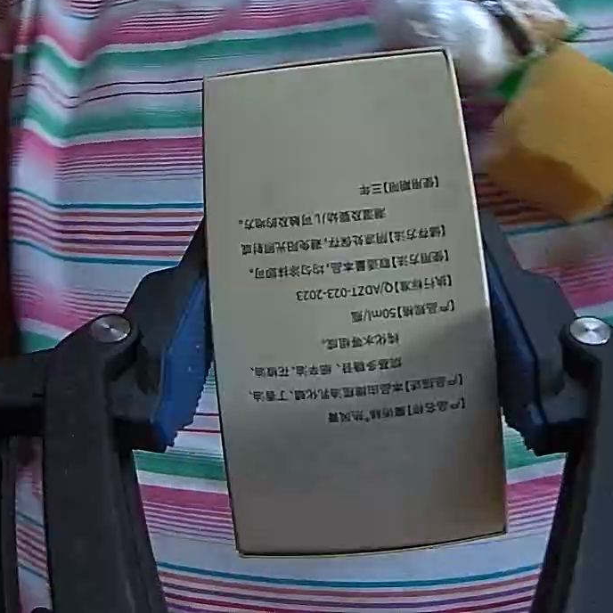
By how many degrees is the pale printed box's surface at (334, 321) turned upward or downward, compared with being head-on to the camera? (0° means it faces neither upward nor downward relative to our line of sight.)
0 degrees
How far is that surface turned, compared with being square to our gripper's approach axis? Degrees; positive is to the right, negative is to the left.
-6
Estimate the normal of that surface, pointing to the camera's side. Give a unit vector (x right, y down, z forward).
(-0.14, -0.03, -0.99)
